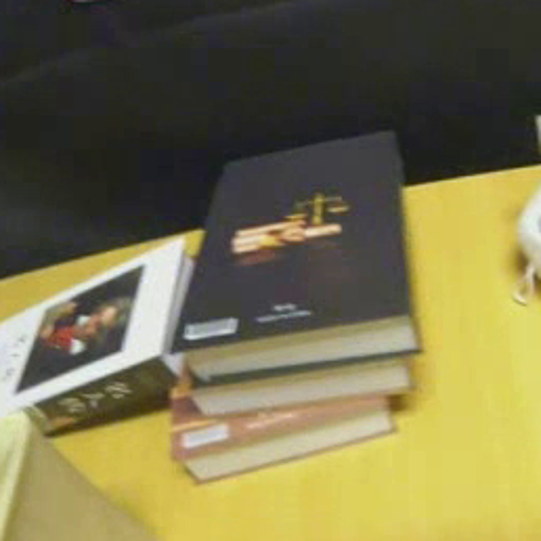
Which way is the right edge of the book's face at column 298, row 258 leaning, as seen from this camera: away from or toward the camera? toward
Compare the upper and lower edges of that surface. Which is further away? upper
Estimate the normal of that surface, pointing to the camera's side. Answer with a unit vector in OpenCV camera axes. [-0.30, -0.76, -0.58]
